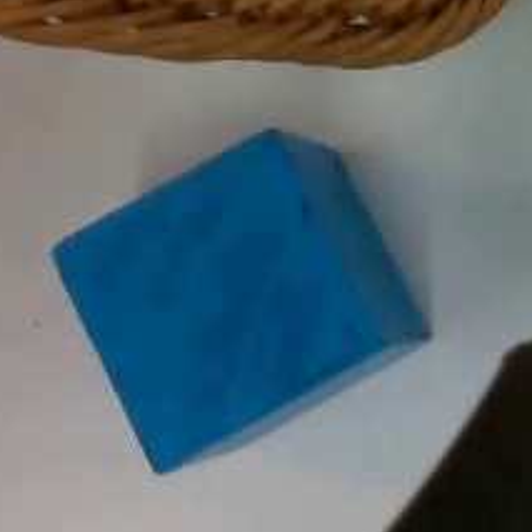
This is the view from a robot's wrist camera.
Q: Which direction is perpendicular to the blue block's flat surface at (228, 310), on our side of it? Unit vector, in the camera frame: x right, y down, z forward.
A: (-0.28, -0.02, -0.96)
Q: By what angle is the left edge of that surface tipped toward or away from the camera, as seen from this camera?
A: 17 degrees away from the camera.
